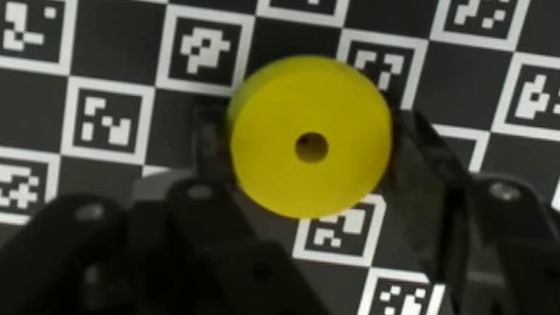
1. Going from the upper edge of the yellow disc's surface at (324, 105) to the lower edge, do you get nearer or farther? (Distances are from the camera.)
Farther.
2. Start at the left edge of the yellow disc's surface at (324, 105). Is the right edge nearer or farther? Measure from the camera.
Farther.
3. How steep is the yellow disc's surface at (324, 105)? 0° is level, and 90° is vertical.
4°.
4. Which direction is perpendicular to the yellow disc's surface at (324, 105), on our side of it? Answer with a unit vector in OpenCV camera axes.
(0.13, 0.36, -0.92)
